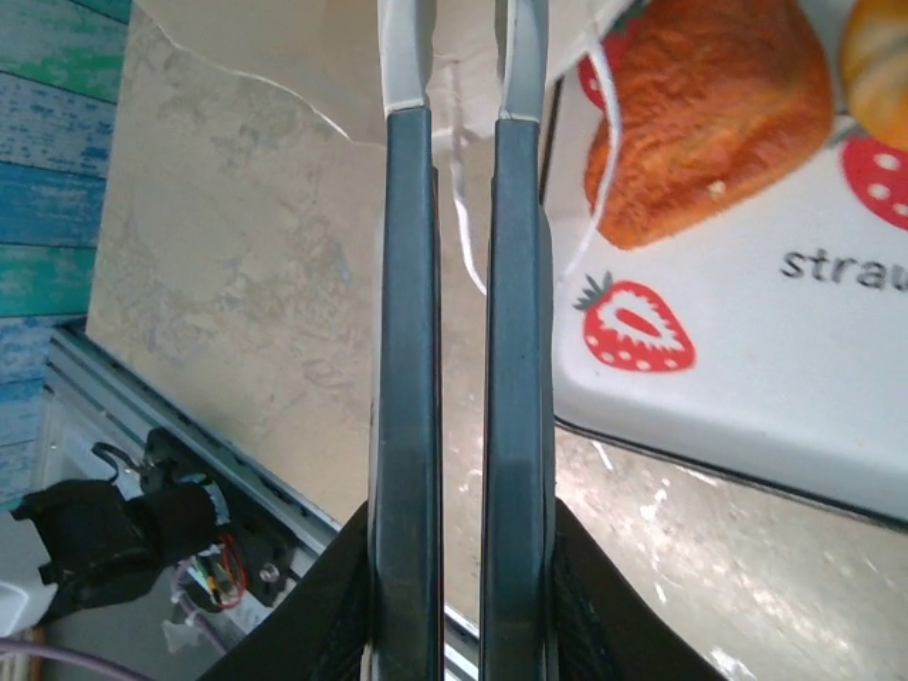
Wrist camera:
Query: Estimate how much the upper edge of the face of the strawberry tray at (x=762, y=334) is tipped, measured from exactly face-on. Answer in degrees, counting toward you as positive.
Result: 3
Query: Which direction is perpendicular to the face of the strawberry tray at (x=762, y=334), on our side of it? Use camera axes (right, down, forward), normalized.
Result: x=-0.51, y=0.06, z=-0.86
